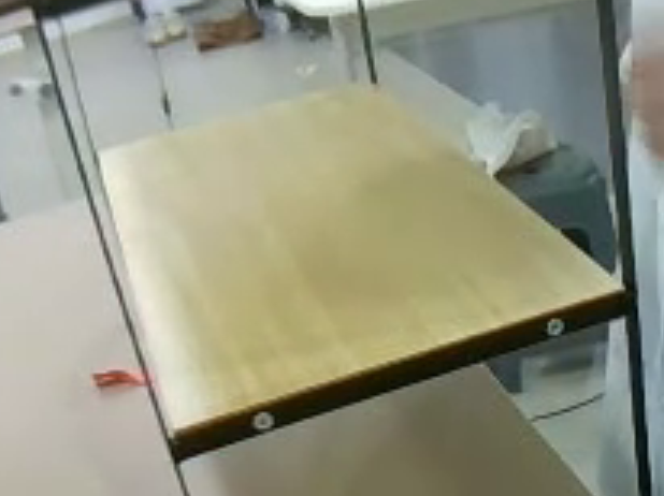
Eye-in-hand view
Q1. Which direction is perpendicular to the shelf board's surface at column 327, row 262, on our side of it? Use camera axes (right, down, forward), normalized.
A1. (-0.20, -0.89, -0.40)

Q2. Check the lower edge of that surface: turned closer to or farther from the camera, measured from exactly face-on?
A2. Closer to the camera

